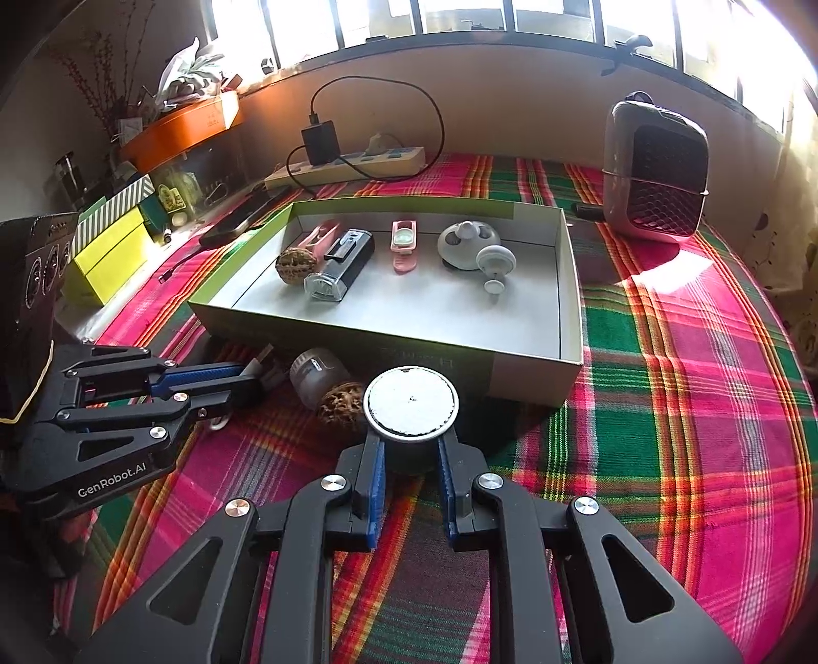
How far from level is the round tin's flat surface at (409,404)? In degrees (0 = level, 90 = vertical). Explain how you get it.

Normal (right, down, forward): (-0.04, -0.75, -0.66)
Up: (-0.12, -0.69, -0.71)
Result: 7°

